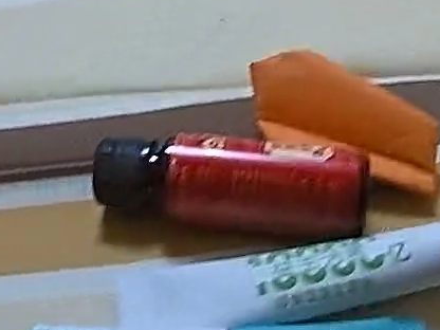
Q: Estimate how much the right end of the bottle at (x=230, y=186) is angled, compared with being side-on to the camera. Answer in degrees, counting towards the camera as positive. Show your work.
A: Ends: right (x=367, y=204); left (x=92, y=169)
Axis, left to right (right, down, forward): (0.99, 0.11, -0.13)
Result: 6
